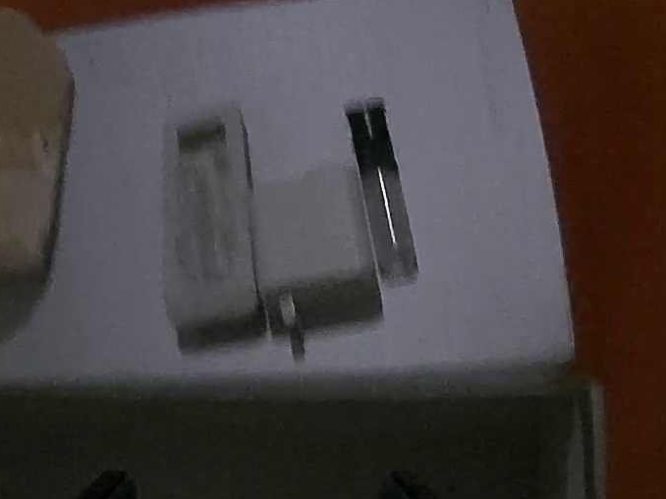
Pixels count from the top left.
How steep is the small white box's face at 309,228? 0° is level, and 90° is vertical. 9 degrees.
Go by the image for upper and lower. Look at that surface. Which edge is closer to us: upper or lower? The lower edge.
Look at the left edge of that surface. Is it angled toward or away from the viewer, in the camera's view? Away from the viewer.
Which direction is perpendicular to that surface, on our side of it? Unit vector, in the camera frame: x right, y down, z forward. (-0.24, -0.48, -0.84)
